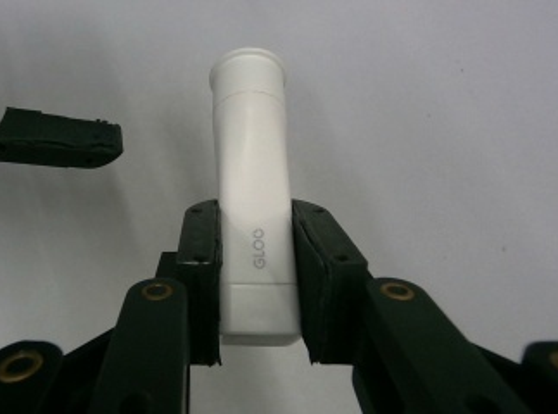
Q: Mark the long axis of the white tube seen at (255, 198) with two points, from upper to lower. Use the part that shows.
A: (246, 48) and (263, 345)
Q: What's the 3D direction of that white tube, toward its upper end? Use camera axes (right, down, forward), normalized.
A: [-0.08, -0.93, 0.35]
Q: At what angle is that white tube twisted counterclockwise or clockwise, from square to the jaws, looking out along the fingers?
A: 2° counterclockwise
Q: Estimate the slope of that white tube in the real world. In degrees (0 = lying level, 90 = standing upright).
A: 3°
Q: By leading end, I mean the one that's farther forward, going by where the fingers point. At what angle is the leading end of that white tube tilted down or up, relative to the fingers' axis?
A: 51° up
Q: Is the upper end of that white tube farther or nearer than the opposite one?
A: farther
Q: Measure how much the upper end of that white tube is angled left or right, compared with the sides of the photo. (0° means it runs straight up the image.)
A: 3° left
